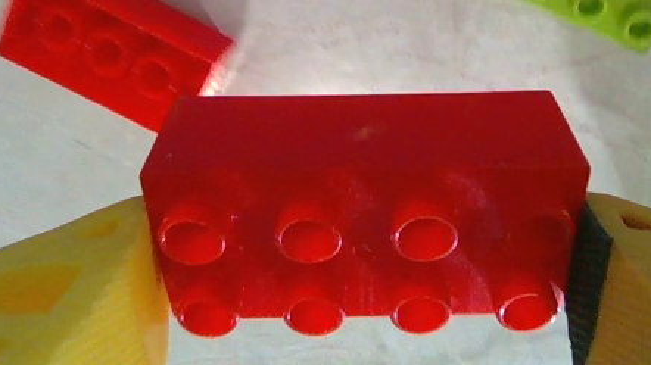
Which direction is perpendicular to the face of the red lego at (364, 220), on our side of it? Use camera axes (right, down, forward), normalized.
(-0.05, 0.57, -0.82)

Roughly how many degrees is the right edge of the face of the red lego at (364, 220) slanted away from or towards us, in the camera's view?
0 deg

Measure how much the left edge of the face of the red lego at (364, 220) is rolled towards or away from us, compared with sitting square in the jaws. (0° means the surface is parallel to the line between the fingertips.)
1 deg towards

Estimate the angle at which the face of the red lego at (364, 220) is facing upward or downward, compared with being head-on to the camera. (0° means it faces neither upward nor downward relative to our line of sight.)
38 deg down

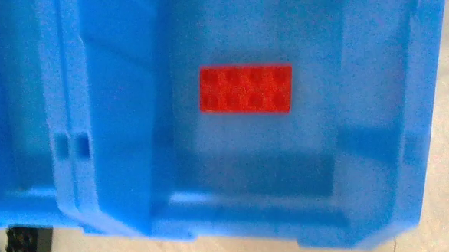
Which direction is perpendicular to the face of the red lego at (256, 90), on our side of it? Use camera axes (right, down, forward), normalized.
(-0.09, -0.04, -1.00)

